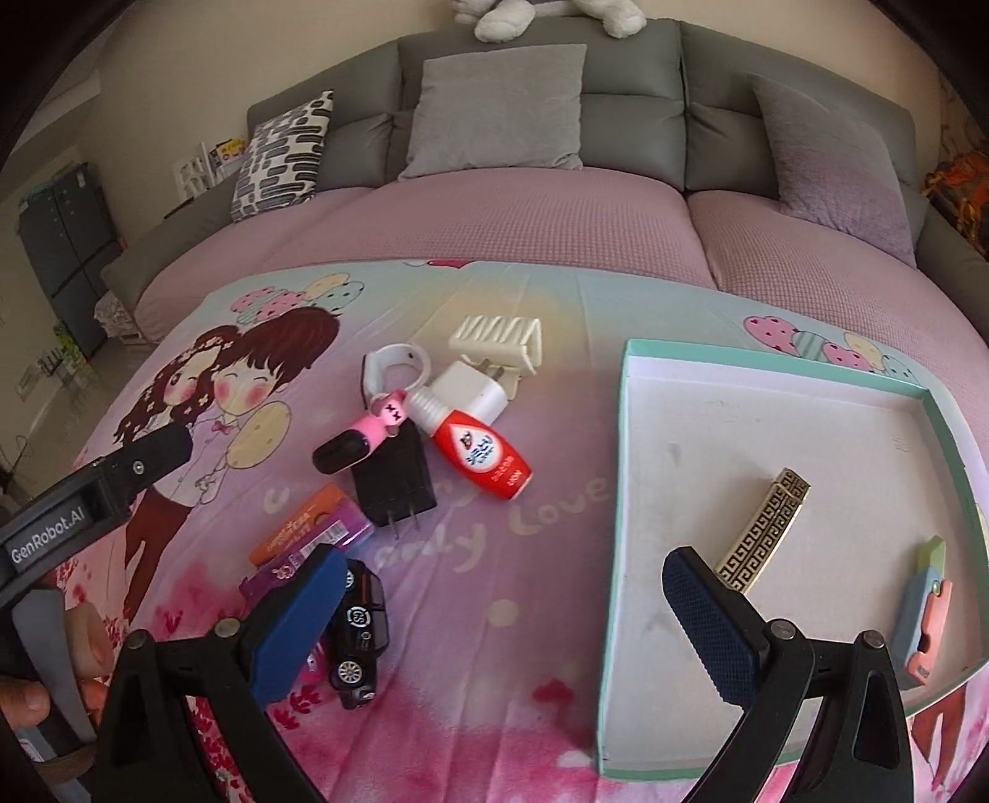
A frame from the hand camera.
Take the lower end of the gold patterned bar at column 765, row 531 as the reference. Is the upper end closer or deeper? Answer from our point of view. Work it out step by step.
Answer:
Ends: upper column 799, row 474; lower column 728, row 586
Axis, lower to upper (right, down, forward): x=0.78, y=-0.53, z=0.32
Result: deeper
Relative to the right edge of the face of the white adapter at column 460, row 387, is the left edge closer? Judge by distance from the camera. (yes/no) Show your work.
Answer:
Normal (right, down, forward): x=-0.17, y=-0.51, z=-0.84
Result: no
